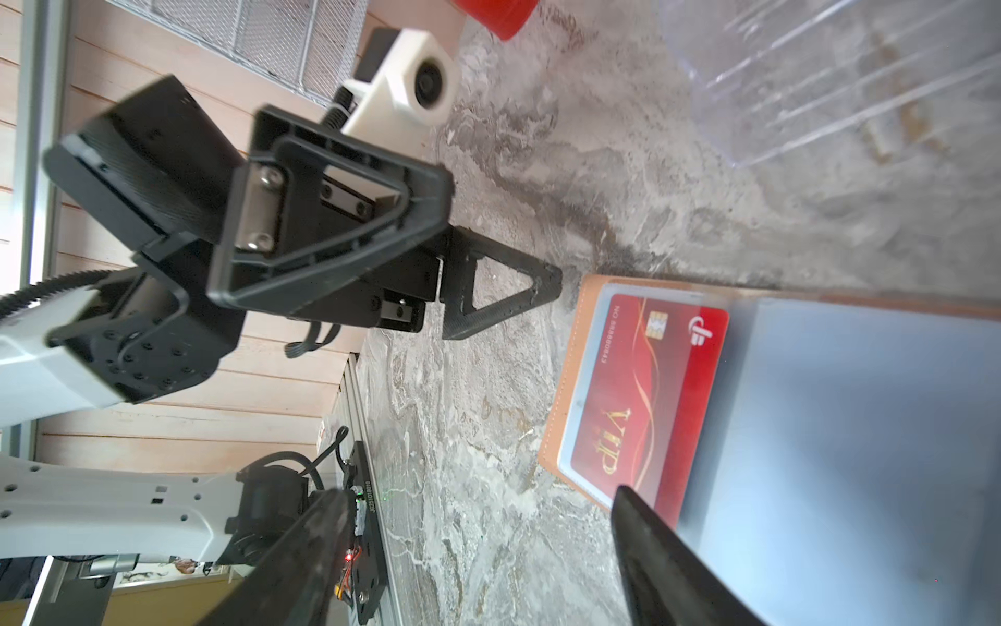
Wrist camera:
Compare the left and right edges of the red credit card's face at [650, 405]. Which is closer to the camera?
Right.

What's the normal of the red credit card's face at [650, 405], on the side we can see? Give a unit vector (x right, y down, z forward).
(-0.81, -0.20, -0.55)

